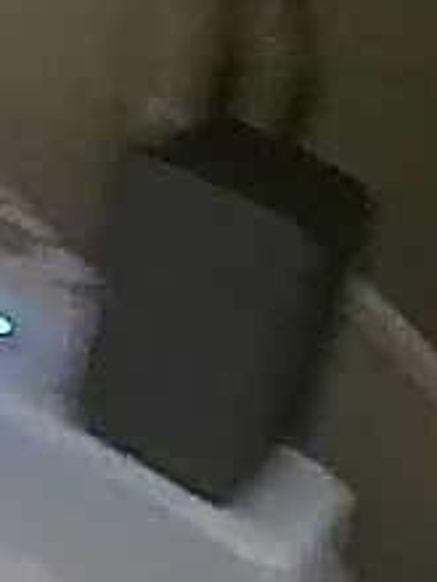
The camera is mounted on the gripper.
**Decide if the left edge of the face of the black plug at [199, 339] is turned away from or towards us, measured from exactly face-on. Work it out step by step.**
Normal (right, down, forward): (-0.35, 0.33, -0.88)
Result: away

